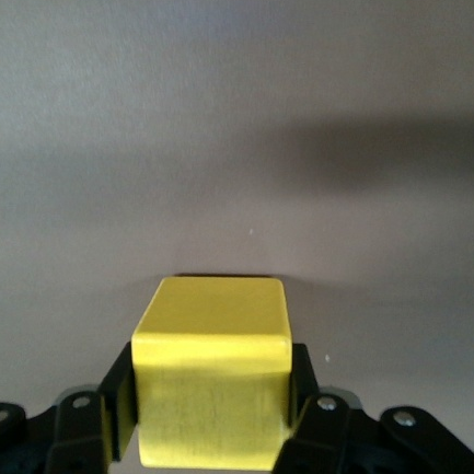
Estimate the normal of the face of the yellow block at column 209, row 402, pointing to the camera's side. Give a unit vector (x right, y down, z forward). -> (-0.07, 0.25, -0.97)
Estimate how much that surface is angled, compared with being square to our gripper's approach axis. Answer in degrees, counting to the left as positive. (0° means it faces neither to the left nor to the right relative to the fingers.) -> 3
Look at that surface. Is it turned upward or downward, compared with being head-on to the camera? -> Down.
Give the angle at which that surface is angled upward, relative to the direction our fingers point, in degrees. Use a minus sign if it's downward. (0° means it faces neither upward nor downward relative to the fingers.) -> -4
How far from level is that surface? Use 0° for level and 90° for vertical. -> 1 degree.
